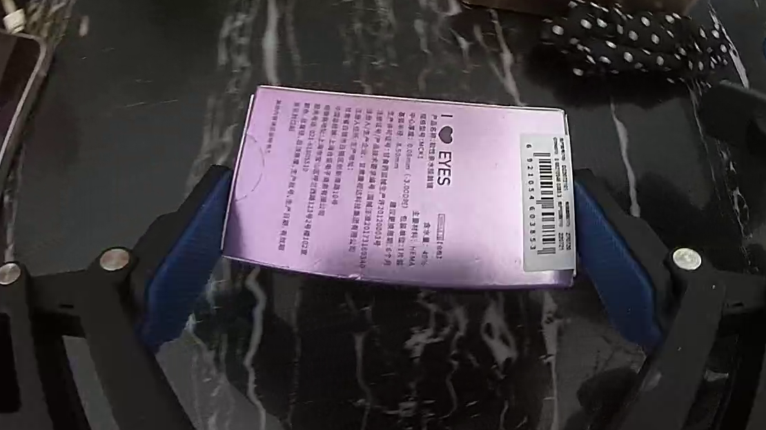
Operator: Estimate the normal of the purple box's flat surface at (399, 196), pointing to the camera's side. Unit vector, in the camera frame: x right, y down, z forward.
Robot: [-0.03, -0.15, -0.99]
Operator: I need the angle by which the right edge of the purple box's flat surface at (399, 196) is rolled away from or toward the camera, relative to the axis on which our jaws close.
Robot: Toward by 1 degree.
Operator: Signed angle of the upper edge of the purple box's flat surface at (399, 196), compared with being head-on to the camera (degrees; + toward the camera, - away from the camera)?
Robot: -11
